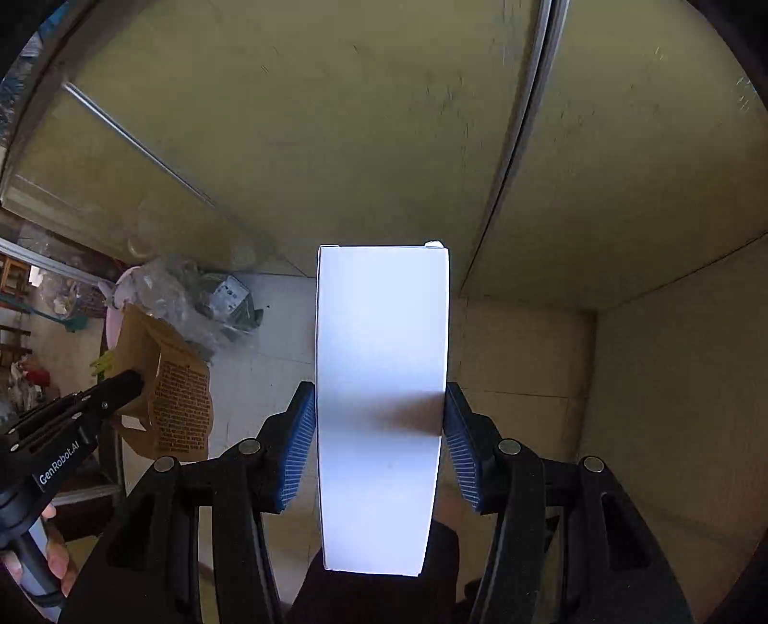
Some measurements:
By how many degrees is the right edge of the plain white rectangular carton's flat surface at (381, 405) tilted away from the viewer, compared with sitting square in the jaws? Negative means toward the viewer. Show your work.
Normal (right, down, forward): x=0.01, y=-0.08, z=-1.00
Line between the fingertips: x=1.00, y=0.00, z=0.03
Result: -1
